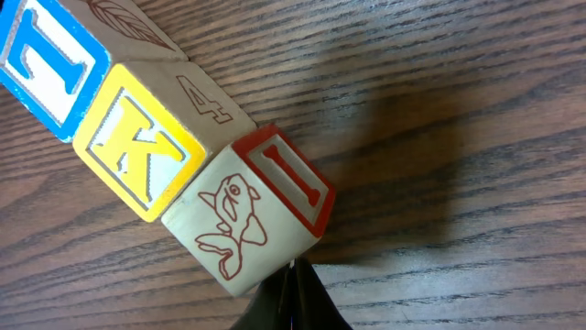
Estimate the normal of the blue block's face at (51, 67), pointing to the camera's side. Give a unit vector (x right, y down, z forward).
[-0.26, 0.23, -0.94]
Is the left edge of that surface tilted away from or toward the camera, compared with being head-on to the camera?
Away.
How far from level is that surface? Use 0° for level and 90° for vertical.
3 degrees.
